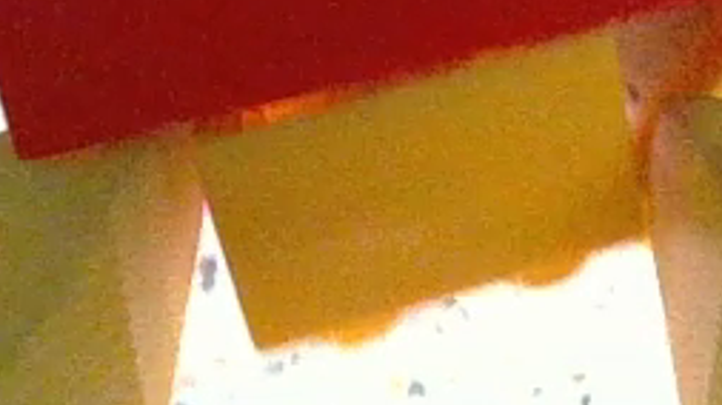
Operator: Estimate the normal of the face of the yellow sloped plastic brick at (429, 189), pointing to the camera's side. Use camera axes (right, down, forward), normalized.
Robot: (0.12, 0.58, -0.80)
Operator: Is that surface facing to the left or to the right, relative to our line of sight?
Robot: right
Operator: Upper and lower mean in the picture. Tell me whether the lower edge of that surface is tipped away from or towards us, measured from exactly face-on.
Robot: away
